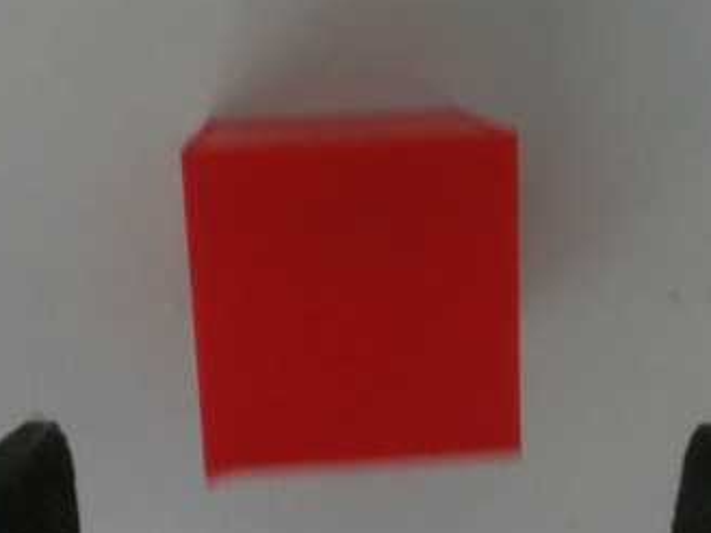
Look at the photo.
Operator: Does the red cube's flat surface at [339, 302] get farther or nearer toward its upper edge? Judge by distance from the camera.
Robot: nearer
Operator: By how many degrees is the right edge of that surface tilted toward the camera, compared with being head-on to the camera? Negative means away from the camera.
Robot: -3
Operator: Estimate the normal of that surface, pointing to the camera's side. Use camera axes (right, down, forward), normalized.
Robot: [0.07, 0.20, -0.98]
